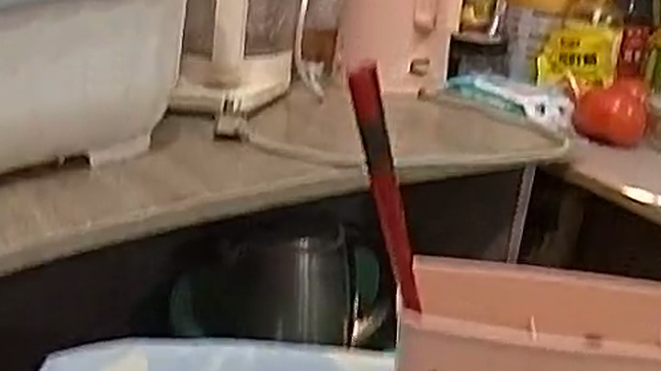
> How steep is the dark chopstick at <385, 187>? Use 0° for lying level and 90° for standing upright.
74°
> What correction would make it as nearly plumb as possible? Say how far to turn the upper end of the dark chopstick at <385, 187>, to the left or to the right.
turn it 15° right
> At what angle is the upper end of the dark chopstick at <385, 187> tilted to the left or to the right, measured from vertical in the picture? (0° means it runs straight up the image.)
12° left
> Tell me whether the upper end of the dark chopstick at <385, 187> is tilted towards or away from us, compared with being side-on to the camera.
towards
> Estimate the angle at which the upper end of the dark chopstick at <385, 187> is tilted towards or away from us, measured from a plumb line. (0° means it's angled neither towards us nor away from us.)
5° towards
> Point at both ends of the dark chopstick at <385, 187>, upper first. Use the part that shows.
<359, 63> and <413, 313>
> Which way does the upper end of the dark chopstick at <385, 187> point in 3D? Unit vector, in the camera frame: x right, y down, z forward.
x=-0.23, y=-0.88, z=-0.41
